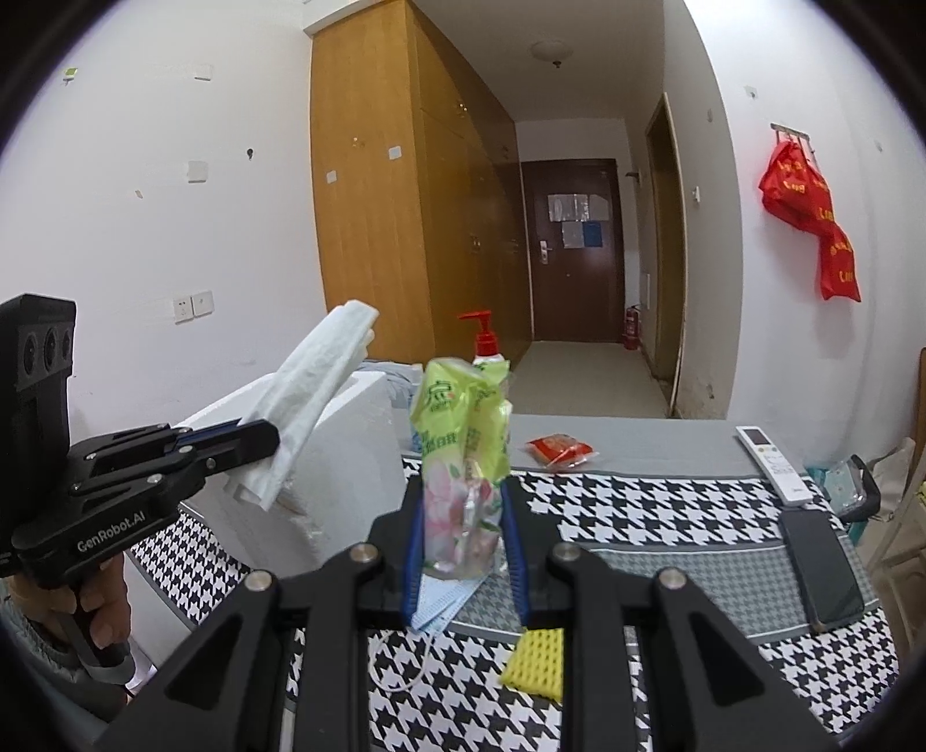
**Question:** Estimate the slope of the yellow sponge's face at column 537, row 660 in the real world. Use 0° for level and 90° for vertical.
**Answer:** 3°

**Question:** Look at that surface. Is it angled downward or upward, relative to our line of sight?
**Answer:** upward

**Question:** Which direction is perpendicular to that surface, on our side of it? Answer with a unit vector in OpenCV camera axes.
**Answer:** [-0.13, -0.95, -0.28]

